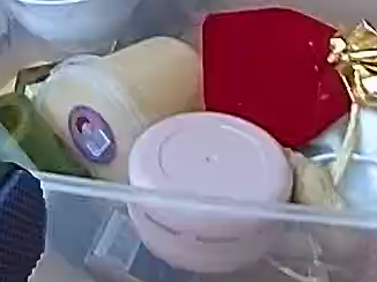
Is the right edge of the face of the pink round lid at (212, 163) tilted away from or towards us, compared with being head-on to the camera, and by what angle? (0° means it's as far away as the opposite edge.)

away from us by 6 degrees

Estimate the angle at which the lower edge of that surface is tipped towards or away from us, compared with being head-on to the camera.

towards us by 45 degrees

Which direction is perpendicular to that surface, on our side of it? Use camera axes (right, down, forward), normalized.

[0.05, -0.73, -0.69]

